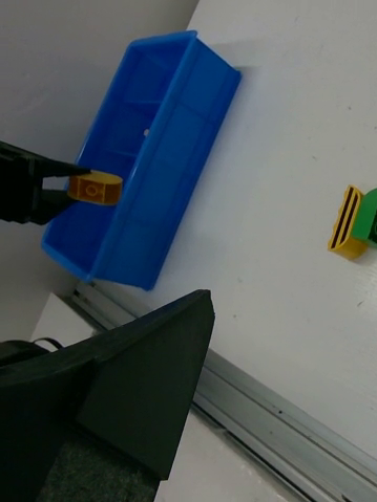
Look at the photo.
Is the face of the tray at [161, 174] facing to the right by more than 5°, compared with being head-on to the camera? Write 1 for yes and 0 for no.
1
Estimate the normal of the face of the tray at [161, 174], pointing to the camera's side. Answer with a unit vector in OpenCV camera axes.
(0.54, 0.25, -0.80)
